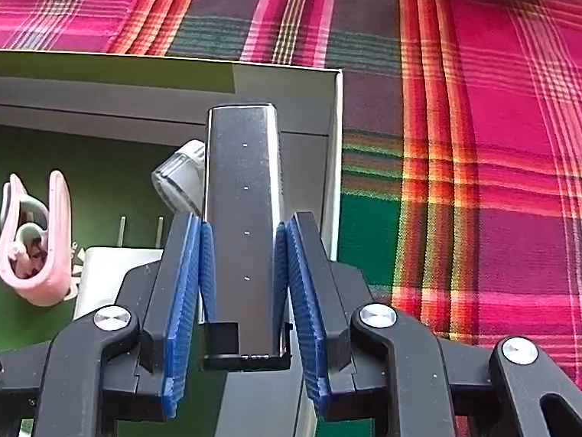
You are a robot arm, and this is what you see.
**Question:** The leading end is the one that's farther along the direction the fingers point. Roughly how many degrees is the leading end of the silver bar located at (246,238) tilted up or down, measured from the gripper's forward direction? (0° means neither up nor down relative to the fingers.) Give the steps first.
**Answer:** Ends: upper (241,105); lower (250,370)
Axis, lower to upper (right, down, forward): (-0.08, -0.89, 0.45)
Fingers: (-0.11, -0.47, 0.88)
Result: up by 35 degrees

